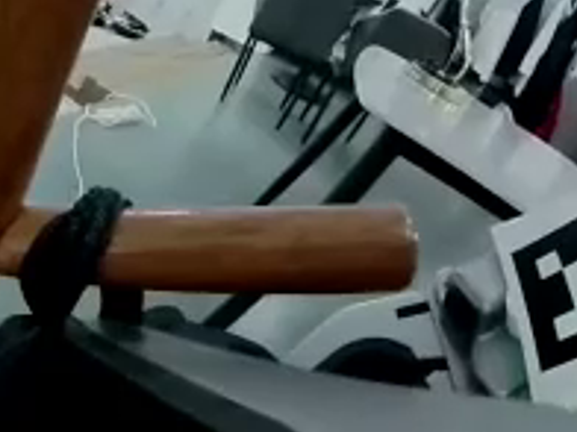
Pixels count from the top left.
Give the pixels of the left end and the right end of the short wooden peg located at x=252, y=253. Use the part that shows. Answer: x=99, y=252 and x=417, y=245
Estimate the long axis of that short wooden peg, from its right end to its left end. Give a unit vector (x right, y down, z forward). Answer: (-0.90, 0.02, -0.43)
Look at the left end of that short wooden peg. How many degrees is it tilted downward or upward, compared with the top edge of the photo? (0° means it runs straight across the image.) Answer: down by 1°
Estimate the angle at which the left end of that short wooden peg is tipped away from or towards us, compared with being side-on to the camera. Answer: towards by 23°
